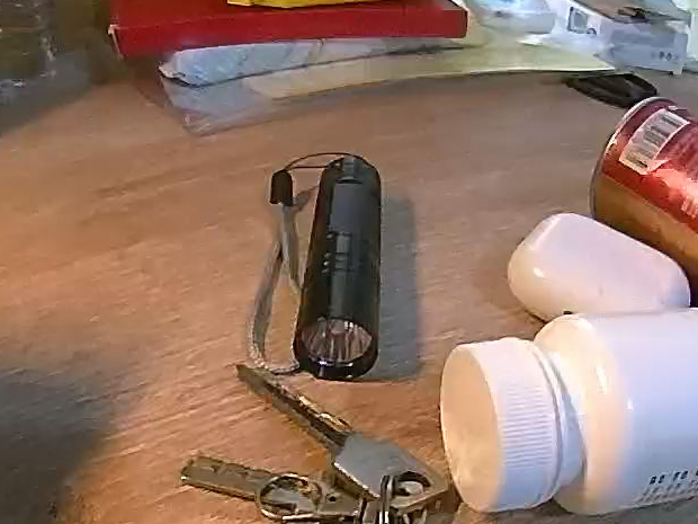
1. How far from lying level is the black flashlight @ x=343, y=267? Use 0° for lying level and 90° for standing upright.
5°
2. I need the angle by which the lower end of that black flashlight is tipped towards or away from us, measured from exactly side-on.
51° towards us
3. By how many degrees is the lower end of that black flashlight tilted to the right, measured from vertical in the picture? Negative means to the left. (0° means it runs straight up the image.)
-4
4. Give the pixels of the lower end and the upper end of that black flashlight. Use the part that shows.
x=335, y=379 and x=349, y=154
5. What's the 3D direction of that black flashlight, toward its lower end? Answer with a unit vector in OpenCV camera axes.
x=-0.04, y=0.65, z=-0.76
